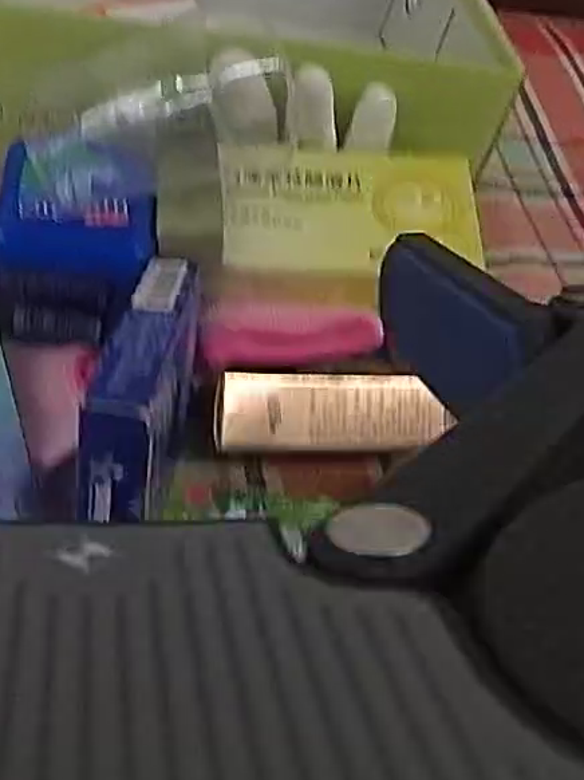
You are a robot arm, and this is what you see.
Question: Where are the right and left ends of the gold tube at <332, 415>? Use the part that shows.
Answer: <452, 411> and <211, 416>

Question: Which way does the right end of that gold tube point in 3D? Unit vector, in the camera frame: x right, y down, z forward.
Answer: (0.95, 0.02, 0.30)

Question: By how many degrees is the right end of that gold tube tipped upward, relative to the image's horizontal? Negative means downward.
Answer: 1

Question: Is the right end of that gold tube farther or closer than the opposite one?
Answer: Farther.

